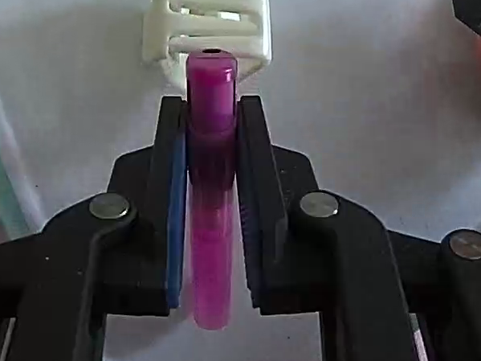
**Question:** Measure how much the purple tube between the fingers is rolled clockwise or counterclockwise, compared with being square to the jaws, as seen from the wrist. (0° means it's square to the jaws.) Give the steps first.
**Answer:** Ends: upper [210, 50]; lower [215, 329]
Axis, lower to upper (right, down, forward): (0.00, -0.87, -0.49)
Fingers: (-0.08, -0.61, 0.79)
Result: 2 degrees counterclockwise

